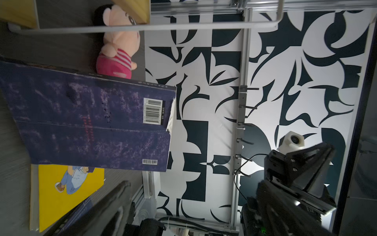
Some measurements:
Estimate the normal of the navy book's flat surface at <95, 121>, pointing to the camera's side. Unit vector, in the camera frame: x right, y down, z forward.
(0.04, 0.42, -0.91)
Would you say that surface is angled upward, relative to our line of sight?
Nope.
